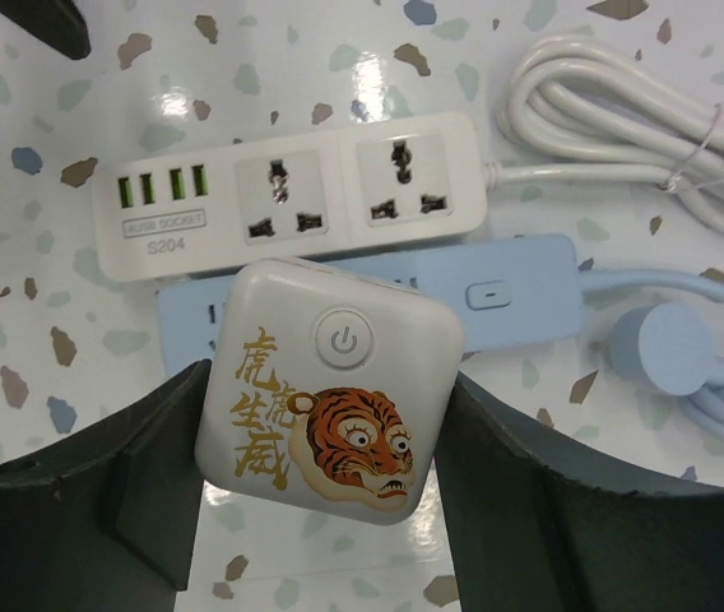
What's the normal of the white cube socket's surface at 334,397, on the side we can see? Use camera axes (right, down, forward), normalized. (0.05, 0.12, -0.99)
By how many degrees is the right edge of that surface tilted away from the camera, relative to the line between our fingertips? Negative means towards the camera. -1
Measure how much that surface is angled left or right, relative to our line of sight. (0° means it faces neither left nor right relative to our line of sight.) 0 degrees
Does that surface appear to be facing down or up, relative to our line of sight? Down
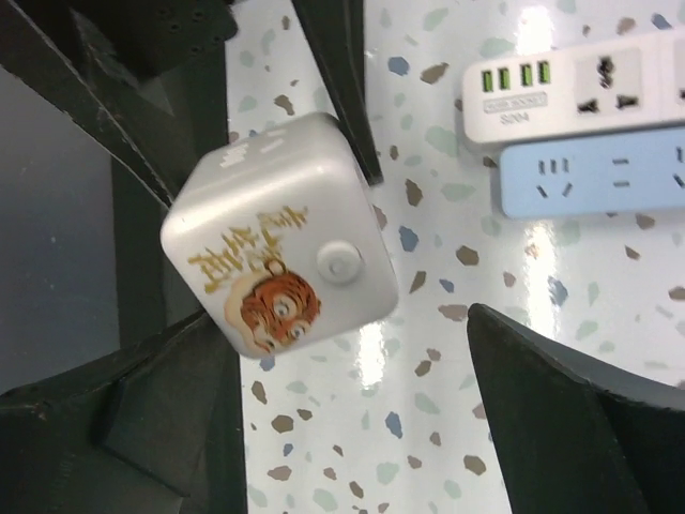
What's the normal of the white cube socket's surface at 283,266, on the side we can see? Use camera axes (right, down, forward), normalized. (0.08, 0.50, -0.86)
